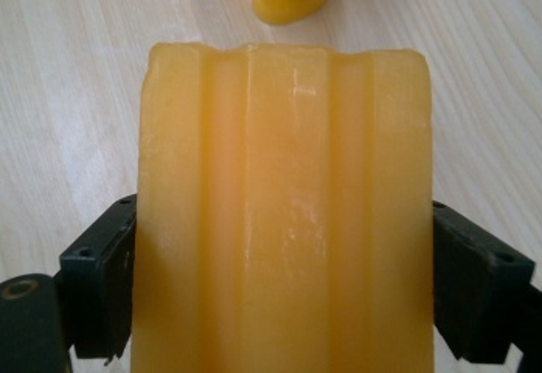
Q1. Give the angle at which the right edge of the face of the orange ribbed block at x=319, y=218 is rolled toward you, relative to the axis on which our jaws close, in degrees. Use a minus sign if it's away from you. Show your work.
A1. Normal (right, down, forward): x=0.14, y=-0.03, z=-0.99
Line between the fingertips: x=1.00, y=0.01, z=0.09
Result: -3

